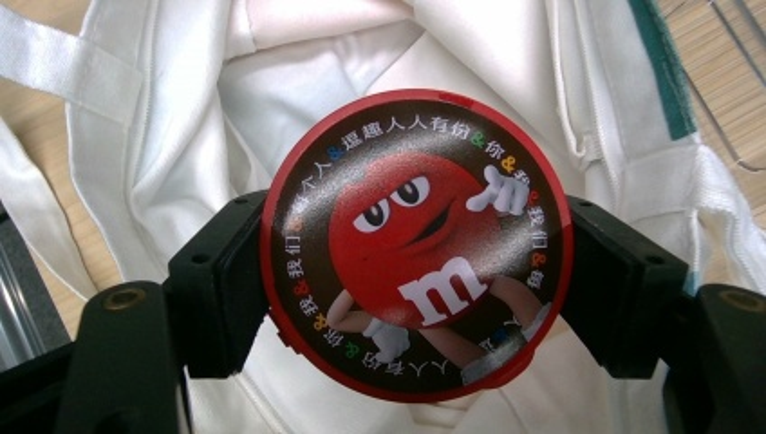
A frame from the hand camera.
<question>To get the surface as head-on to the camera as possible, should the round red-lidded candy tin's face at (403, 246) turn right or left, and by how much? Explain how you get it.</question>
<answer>Normal (right, down, forward): (0.00, 0.00, -1.00)
Result: turn it 3° left</answer>
